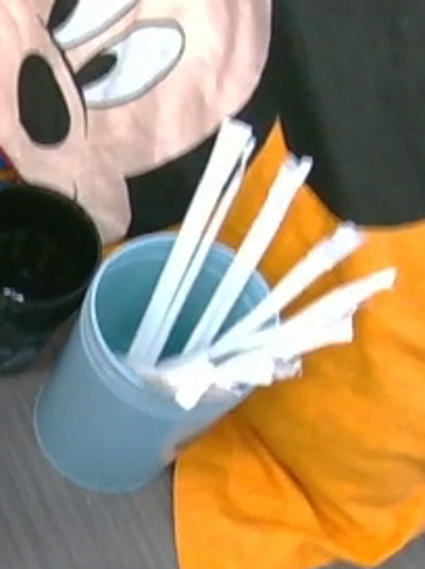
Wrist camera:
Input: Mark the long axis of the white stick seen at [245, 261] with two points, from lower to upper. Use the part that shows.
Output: [191, 355] and [304, 157]
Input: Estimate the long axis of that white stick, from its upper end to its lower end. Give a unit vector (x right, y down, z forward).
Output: (-0.40, 0.80, 0.45)
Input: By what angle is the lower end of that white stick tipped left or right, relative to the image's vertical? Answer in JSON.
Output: {"direction": "left", "degrees": 30}
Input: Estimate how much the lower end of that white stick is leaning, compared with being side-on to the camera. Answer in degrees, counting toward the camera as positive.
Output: -25
